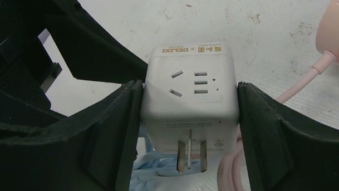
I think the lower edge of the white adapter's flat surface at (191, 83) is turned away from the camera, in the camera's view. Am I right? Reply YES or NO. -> NO
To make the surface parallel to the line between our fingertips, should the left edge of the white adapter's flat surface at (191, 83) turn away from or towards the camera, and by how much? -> Turn it 5 deg towards the camera.
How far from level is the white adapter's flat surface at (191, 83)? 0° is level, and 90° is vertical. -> 28 deg.
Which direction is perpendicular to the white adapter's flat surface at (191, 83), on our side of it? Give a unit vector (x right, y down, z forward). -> (-0.16, -0.53, -0.83)
